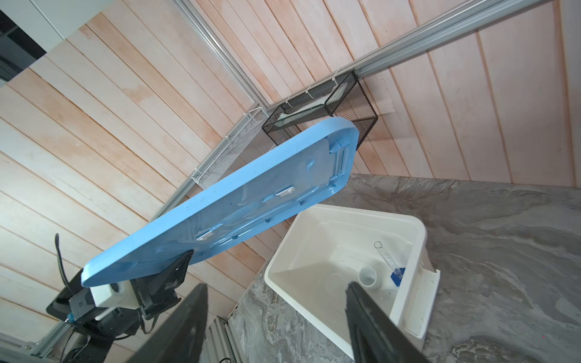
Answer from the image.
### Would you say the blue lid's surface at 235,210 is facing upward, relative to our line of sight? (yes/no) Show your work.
Normal (right, down, forward): (0.43, 0.85, -0.32)
Result: no

